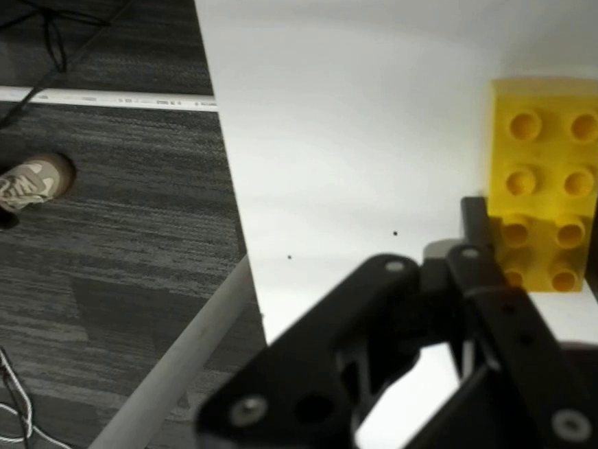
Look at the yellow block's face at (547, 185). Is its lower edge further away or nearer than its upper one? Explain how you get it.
Normal (right, down, forward): (-0.35, 0.42, -0.84)
Result: further away

